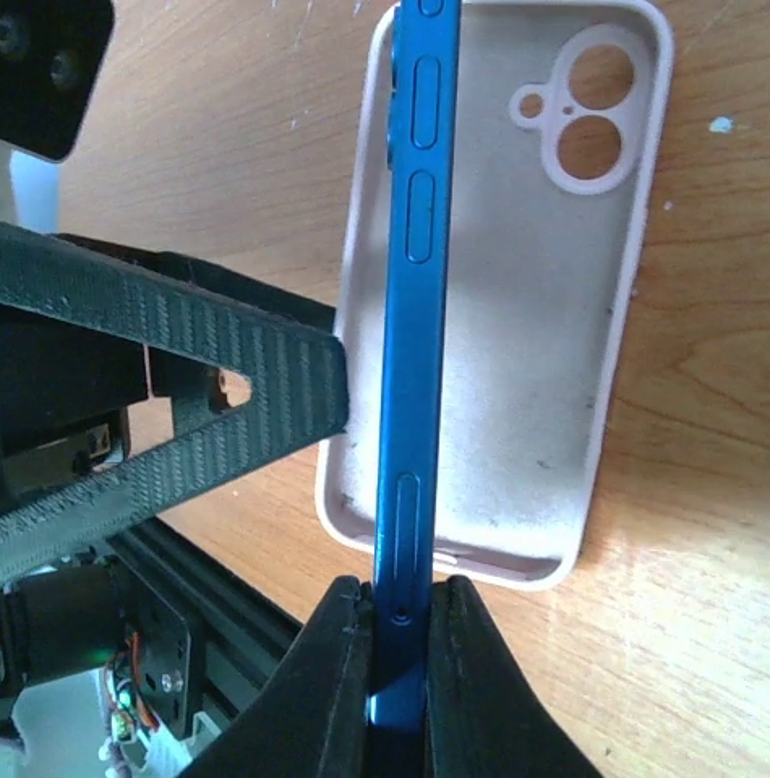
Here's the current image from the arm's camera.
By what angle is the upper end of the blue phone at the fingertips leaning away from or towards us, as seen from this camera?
Towards by 1°
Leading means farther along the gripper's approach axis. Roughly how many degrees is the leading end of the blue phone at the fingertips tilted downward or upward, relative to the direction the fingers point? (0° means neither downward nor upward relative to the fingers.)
Up by 64°
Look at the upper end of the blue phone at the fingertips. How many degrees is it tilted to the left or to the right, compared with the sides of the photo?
Right by 3°
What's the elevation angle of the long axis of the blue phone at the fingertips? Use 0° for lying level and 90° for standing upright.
1°
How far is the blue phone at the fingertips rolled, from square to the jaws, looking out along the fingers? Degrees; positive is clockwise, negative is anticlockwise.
4
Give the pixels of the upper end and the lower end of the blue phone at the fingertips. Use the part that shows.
(430, 0) and (396, 757)
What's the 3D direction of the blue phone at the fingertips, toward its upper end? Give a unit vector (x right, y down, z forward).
x=0.04, y=-1.00, z=-0.03
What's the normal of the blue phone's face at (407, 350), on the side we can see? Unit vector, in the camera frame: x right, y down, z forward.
x=-0.02, y=0.03, z=-1.00
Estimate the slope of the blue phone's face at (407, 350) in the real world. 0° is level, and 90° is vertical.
47°
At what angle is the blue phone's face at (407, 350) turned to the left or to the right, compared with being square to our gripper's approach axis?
Right by 1°
